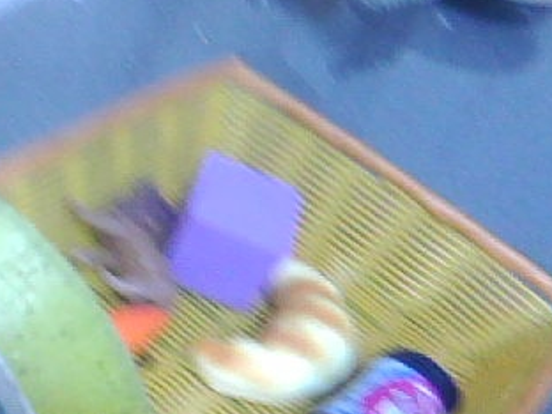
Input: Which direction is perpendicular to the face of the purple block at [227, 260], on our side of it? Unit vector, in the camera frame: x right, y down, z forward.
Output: x=0.07, y=0.60, z=-0.80
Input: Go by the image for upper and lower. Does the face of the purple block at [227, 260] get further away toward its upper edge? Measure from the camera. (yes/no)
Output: no
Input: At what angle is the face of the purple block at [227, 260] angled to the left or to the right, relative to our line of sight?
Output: right by 2 degrees
